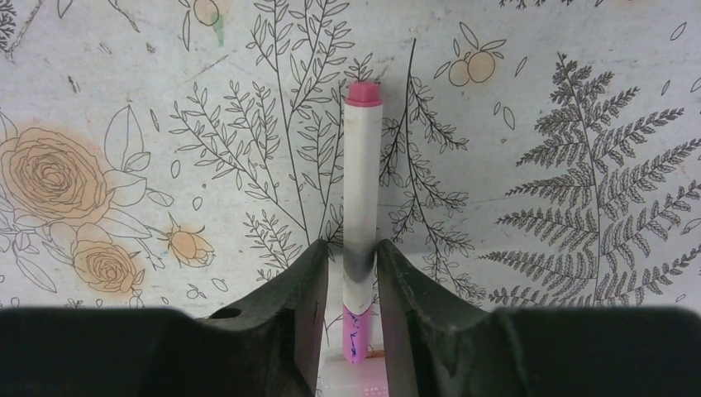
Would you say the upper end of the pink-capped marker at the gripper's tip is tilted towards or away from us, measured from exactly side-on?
towards
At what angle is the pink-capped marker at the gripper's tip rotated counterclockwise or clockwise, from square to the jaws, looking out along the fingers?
1° CW
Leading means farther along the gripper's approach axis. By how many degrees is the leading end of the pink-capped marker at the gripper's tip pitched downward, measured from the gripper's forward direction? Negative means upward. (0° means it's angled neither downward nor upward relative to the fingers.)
-67
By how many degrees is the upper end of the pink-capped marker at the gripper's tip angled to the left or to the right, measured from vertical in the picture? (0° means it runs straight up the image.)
1° right
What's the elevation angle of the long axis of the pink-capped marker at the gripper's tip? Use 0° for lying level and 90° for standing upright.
3°
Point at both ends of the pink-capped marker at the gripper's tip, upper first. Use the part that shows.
column 362, row 82 and column 355, row 363
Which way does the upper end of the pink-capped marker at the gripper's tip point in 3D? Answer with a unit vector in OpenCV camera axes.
x=0.01, y=-0.90, z=-0.44
